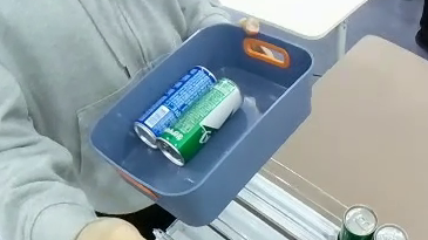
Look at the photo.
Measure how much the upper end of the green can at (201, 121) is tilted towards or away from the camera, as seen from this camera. Away from the camera by 23°.
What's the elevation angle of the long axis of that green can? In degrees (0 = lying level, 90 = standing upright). 2°.
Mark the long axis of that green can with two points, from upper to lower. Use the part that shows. (236, 85) and (167, 157)
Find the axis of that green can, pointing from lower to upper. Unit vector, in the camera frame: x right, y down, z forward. (0.62, -0.67, 0.41)
